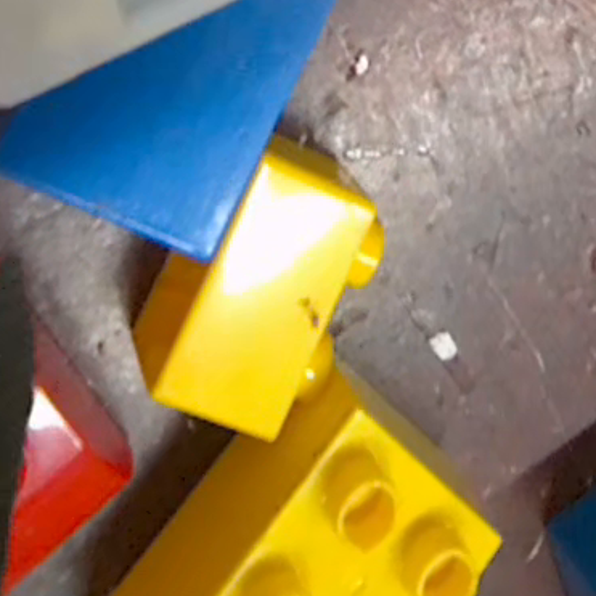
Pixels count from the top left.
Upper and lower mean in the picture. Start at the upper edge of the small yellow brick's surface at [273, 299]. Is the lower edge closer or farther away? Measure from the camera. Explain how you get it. Normal (right, down, forward): [0.32, 0.44, -0.84]
Result: farther away
